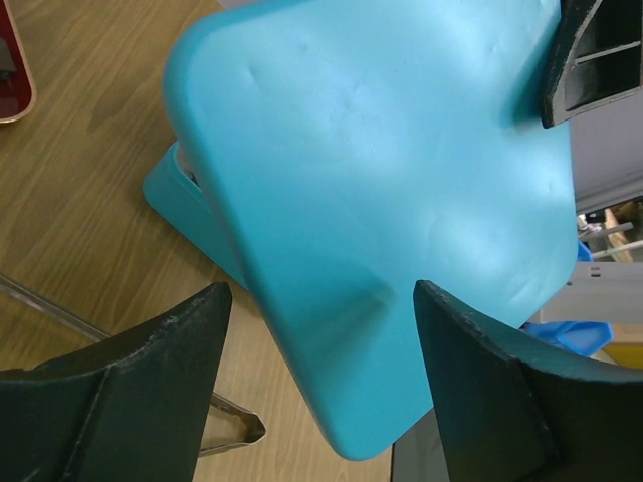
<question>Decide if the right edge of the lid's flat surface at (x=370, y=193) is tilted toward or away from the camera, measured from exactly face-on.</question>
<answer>Away</answer>
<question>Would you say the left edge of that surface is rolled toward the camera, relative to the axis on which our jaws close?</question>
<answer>Yes</answer>
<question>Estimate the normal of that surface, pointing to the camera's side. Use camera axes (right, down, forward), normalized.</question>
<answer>x=0.50, y=0.19, z=-0.85</answer>
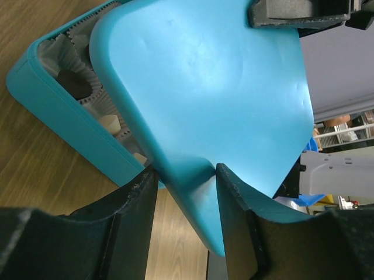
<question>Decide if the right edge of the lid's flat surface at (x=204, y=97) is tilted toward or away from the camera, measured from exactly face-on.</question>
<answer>Away</answer>
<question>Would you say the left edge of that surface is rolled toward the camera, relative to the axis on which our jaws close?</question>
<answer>Yes</answer>
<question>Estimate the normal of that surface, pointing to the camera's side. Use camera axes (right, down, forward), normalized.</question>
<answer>x=0.61, y=0.03, z=-0.79</answer>
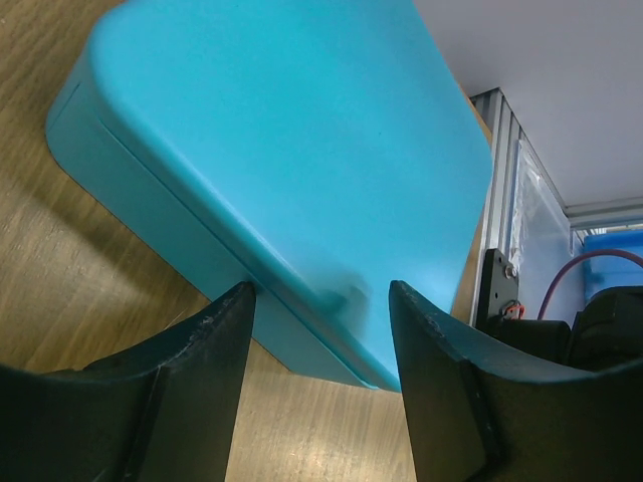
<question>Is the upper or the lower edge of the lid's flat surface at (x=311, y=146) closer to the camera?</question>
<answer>Lower</answer>
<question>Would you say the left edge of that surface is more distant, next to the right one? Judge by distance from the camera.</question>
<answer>No</answer>
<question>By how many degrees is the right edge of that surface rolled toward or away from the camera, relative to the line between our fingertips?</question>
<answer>41° away</answer>
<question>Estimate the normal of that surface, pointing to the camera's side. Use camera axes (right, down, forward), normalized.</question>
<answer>x=0.65, y=-0.14, z=-0.75</answer>
